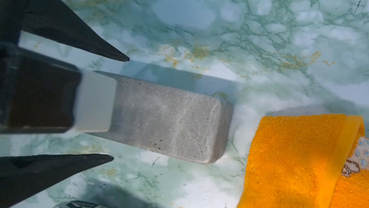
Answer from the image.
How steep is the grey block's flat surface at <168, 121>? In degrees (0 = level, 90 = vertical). 1°
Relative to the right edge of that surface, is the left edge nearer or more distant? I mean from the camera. more distant
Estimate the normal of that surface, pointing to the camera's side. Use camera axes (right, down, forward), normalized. x=-0.48, y=-0.13, z=-0.87
